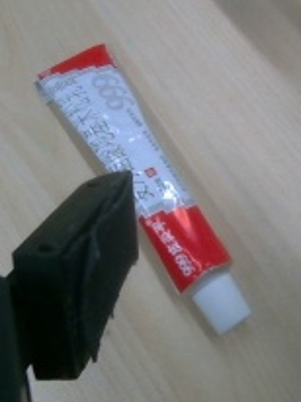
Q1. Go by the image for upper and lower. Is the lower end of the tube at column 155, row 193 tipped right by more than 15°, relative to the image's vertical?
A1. Yes

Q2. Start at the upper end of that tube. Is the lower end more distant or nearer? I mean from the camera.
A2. Nearer

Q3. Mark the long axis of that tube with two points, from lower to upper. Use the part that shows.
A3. column 238, row 323 and column 70, row 58

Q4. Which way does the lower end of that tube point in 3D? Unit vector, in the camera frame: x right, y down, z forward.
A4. (0.48, 0.78, -0.41)

